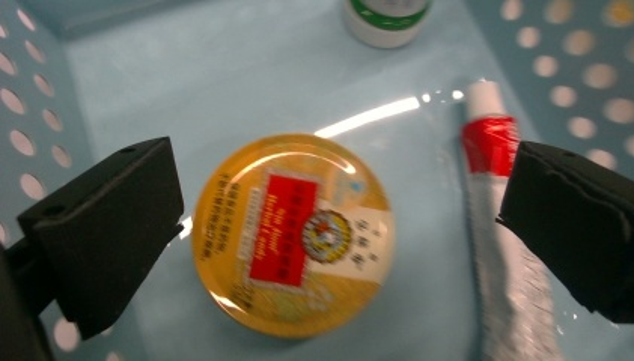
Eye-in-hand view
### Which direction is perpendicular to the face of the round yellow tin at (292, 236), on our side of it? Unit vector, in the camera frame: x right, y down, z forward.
(0.09, -0.18, -0.98)

